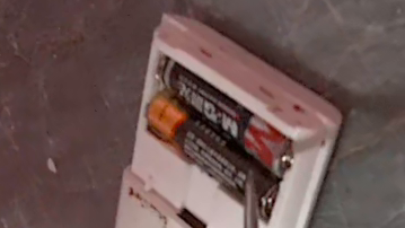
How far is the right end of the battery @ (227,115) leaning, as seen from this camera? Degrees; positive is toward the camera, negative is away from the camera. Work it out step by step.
Ends: right (290,162); left (162,67)
Axis, left to right (right, down, forward): (0.70, 0.48, -0.53)
Result: 30
